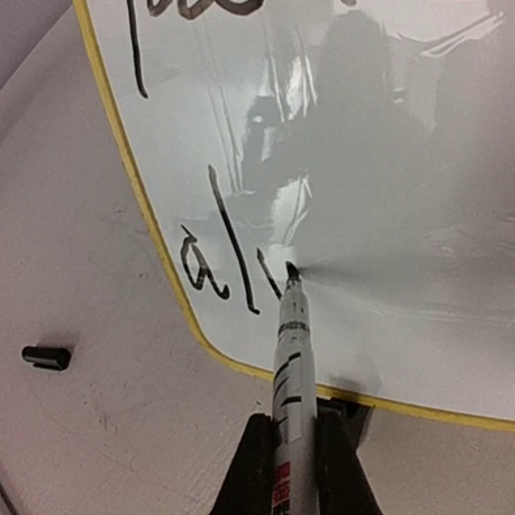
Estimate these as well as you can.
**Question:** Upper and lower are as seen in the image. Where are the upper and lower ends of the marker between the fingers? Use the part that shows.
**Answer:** x=294, y=262 and x=294, y=514

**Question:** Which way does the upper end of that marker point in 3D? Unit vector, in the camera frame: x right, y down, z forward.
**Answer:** (0.07, -0.56, 0.83)

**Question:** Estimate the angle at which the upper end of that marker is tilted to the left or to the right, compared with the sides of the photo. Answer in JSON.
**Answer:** {"direction": "none", "degrees": 0}

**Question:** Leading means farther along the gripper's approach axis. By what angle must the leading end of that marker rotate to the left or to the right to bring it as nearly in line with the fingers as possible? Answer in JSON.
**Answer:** {"turn": "none", "degrees": 0}

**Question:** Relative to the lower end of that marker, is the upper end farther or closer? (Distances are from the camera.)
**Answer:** Farther.

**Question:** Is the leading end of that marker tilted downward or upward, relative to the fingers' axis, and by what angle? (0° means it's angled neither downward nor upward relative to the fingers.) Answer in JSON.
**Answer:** {"direction": "up", "degrees": 1}

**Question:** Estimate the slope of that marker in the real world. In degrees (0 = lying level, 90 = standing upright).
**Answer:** 32 degrees.

